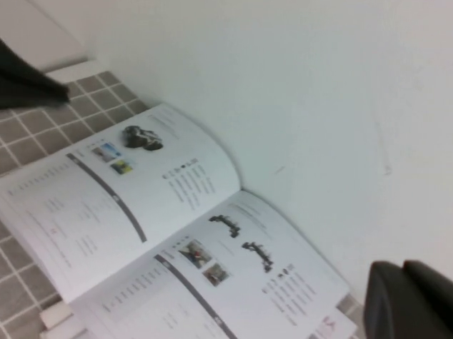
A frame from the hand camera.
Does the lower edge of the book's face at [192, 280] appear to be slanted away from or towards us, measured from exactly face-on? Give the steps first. Normal (right, down, forward): [0.29, -0.64, -0.72]
Result: towards
